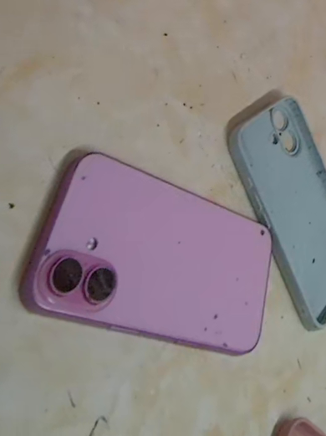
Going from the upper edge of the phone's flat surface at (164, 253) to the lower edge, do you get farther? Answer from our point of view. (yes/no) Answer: no
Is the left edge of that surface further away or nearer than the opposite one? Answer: nearer
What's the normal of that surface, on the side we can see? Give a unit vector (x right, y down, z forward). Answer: (0.63, -0.20, -0.75)
